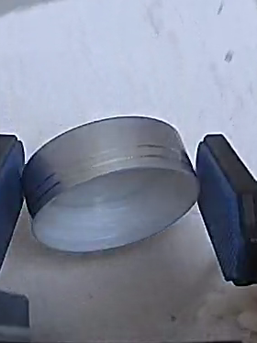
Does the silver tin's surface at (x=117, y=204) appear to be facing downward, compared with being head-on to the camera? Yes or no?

yes

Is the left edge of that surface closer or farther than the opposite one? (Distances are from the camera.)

closer

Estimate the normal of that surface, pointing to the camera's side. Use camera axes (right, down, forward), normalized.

x=0.25, y=0.81, z=-0.54

